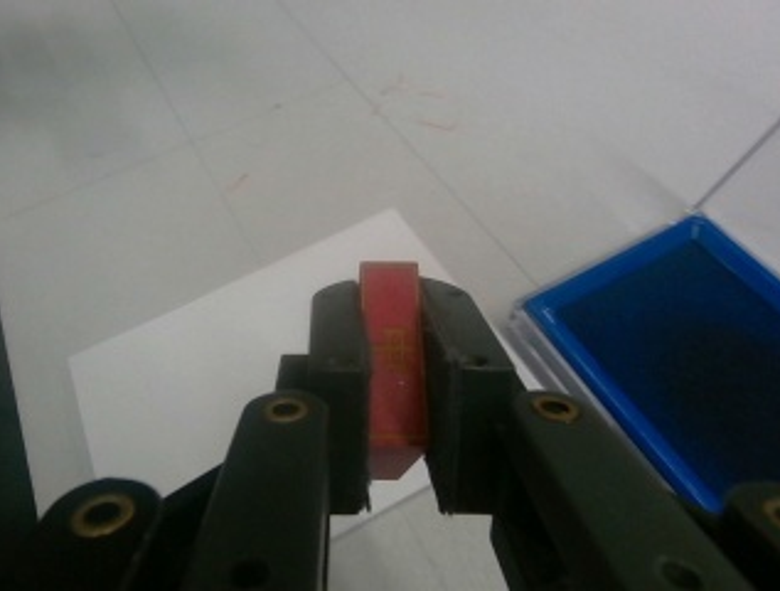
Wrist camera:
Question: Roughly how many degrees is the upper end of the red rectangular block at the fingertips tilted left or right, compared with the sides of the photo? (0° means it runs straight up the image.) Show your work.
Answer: Ends: upper (392, 261); lower (400, 479)
Result: Left by 2 deg.

